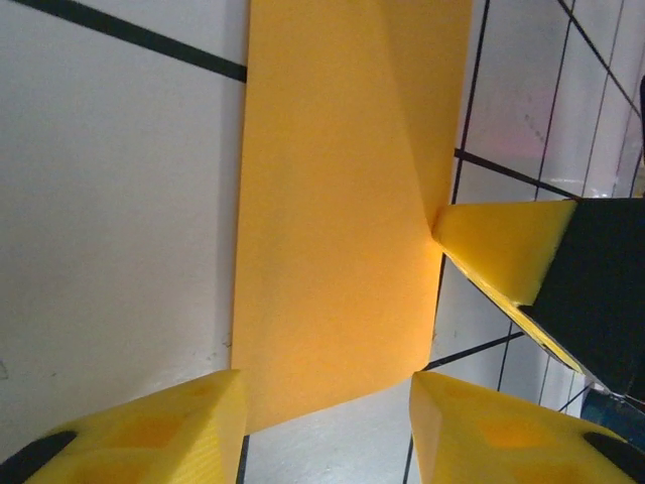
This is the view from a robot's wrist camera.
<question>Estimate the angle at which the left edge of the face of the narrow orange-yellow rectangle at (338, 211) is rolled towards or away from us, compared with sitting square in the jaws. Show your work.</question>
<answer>Normal (right, down, forward): (0.67, 0.17, -0.72)
Line between the fingertips: (1.00, 0.00, 0.00)
Result: towards by 43 degrees</answer>
